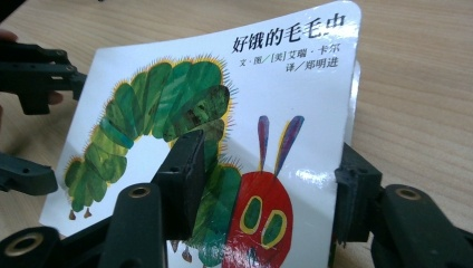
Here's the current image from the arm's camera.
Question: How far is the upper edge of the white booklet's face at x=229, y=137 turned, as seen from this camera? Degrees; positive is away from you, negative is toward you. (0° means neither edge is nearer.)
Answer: 16

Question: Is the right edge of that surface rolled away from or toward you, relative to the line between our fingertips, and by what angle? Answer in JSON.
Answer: {"direction": "toward", "degrees": 28}

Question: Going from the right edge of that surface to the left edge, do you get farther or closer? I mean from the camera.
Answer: Farther.

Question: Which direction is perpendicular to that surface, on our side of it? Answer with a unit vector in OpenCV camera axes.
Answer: (-0.46, -0.25, -0.85)

